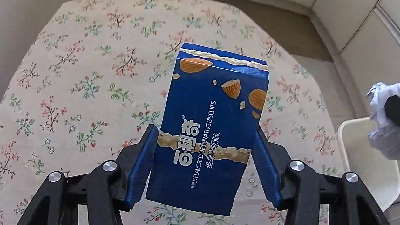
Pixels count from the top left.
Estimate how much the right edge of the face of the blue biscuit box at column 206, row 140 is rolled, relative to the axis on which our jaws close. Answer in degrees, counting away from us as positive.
-1
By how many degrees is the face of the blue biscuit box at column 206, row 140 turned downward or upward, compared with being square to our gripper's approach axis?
18° upward.
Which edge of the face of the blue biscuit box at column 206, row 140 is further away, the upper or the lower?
The lower edge.
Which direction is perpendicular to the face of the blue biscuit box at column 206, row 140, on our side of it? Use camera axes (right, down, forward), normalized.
[-0.03, 0.12, -0.99]
